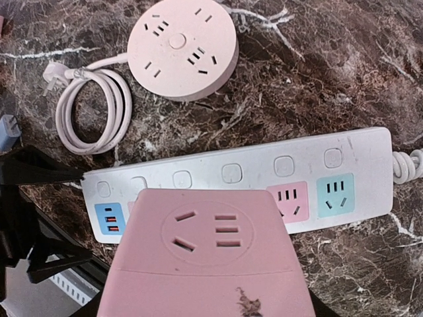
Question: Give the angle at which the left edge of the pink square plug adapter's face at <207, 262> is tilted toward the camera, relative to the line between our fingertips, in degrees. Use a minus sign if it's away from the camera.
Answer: 2

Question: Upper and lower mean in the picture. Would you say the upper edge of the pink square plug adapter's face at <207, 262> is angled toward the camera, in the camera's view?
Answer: No.

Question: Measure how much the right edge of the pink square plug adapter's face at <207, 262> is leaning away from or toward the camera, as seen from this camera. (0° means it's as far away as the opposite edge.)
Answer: Away by 2 degrees.

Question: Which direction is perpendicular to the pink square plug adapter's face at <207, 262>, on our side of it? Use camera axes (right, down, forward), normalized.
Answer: x=0.04, y=-0.89, z=-0.45

